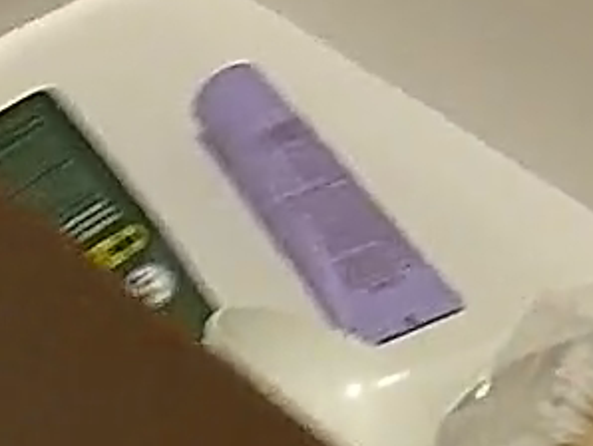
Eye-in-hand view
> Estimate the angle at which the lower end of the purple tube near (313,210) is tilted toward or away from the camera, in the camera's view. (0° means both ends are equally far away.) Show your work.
Ends: lower (415,343); upper (209,78)
Axis, upper to lower (right, down, forward): [0.55, 0.72, -0.41]
Result: 25° toward
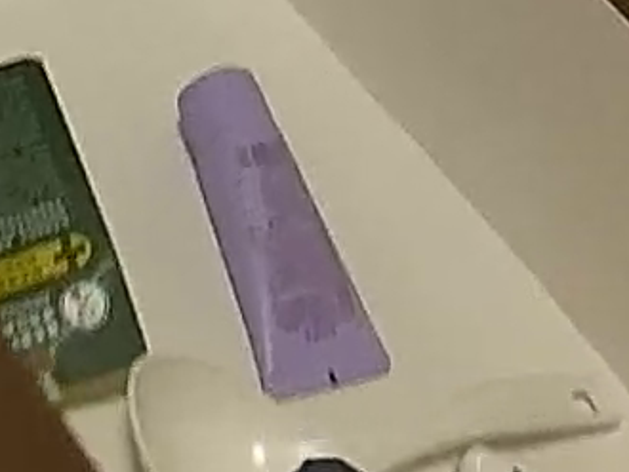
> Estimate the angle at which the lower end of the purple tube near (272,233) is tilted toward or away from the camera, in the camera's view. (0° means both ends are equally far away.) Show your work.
Ends: lower (333,396); upper (207,71)
Axis, upper to lower (right, down, forward): [0.36, 0.87, -0.33]
Result: 21° toward
